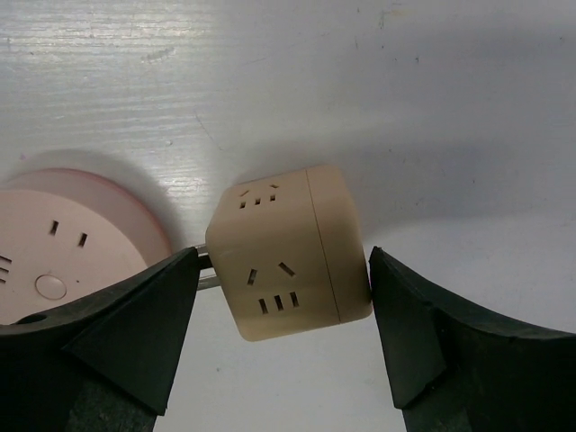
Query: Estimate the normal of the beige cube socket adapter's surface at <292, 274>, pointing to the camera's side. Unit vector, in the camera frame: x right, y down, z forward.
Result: [0.01, 0.39, -0.92]
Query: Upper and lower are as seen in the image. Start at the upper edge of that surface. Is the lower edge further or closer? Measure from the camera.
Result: further
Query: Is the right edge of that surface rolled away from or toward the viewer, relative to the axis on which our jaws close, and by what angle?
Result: away by 2 deg
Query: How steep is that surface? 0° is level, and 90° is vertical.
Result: 1 deg
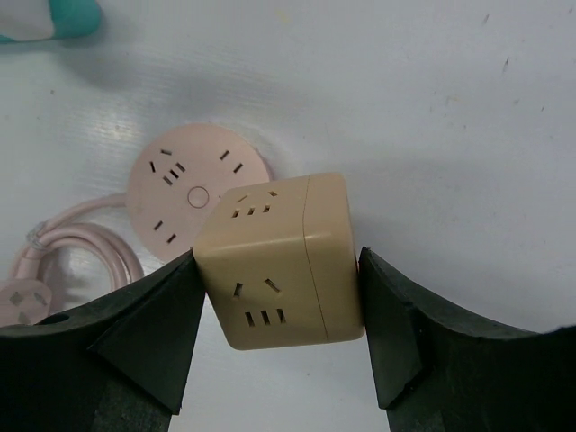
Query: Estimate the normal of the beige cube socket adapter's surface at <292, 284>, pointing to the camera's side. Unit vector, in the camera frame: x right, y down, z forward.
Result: [-0.09, 0.44, -0.89]
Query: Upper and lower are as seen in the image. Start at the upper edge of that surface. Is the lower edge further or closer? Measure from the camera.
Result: further
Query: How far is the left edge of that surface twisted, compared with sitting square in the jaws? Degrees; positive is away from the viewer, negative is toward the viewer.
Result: 3
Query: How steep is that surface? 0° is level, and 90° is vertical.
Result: 26 deg
